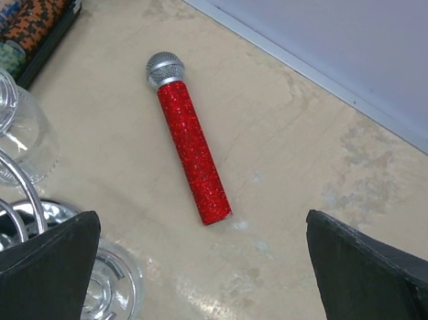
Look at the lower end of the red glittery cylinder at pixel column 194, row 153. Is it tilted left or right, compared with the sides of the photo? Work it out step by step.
Ends: lower column 218, row 221; upper column 169, row 83
Result: Right.
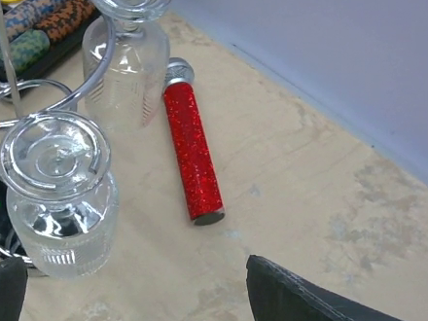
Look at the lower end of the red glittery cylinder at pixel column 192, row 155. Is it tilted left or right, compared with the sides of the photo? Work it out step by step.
Ends: lower column 207, row 224; upper column 177, row 83
Result: Right.
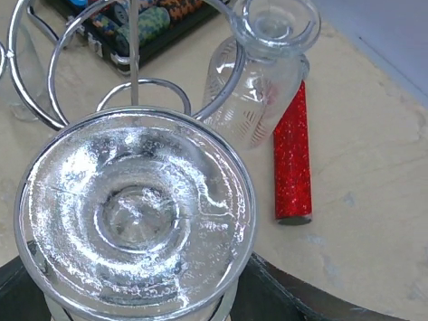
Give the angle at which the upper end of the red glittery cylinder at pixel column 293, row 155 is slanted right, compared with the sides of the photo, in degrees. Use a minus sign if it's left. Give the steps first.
Ends: upper column 295, row 82; lower column 290, row 224
Result: 2
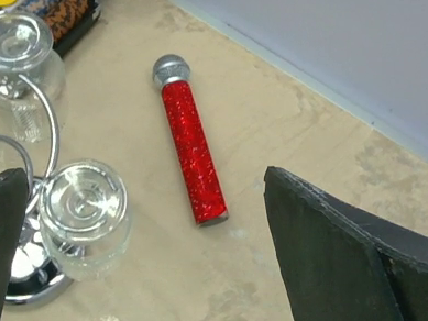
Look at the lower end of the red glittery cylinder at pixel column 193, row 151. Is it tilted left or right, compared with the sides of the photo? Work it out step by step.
Ends: lower column 214, row 223; upper column 172, row 82
Result: Right.
